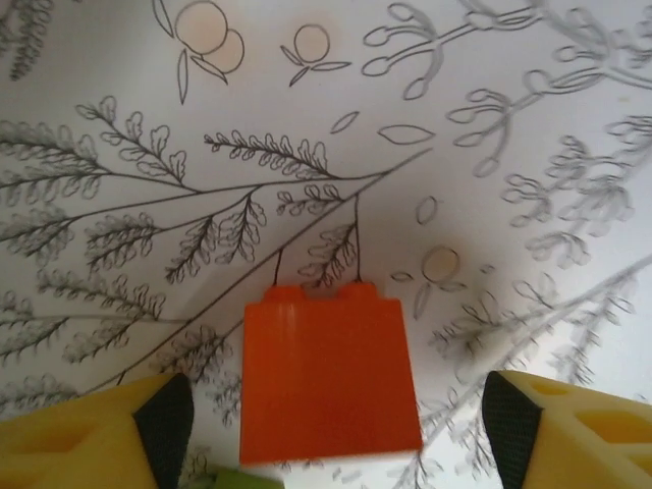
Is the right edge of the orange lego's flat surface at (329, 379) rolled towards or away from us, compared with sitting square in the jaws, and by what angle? 9° away.
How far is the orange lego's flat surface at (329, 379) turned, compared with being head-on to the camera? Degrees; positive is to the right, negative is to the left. 8
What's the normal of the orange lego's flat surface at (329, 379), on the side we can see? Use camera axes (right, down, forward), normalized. x=0.13, y=-0.39, z=-0.91
